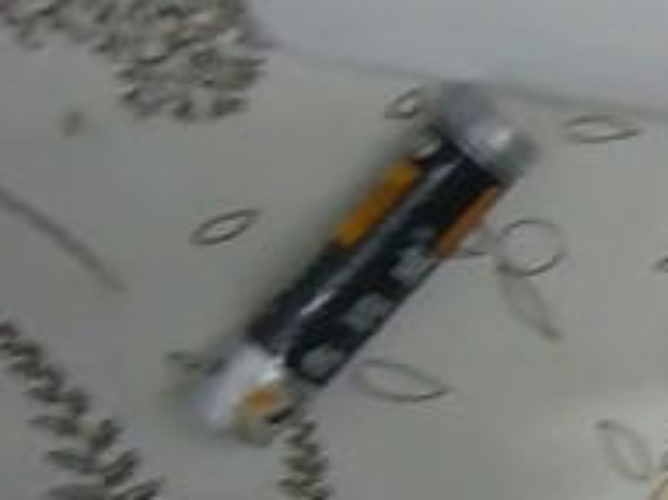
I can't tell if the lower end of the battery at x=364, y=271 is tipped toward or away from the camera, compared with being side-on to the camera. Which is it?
Away.

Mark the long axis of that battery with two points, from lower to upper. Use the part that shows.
x=218, y=432 and x=505, y=117

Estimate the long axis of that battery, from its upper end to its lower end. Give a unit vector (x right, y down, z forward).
x=-0.64, y=0.75, z=0.17

